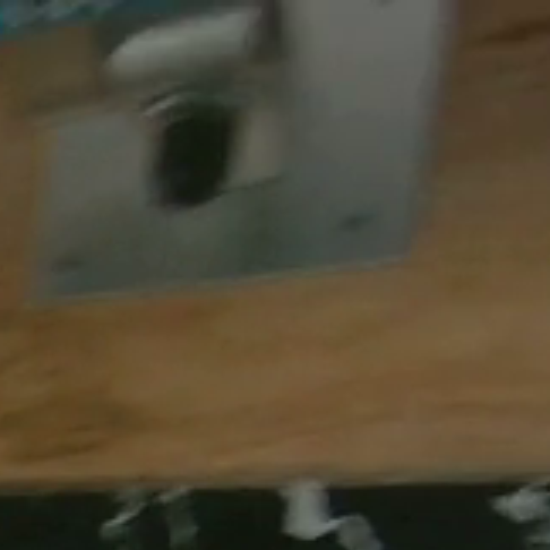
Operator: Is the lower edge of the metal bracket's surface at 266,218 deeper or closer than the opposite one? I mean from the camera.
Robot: closer
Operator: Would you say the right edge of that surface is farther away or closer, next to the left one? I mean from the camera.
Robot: closer
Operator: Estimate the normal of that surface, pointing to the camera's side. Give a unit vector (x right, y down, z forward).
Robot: [-0.14, -0.45, -0.88]
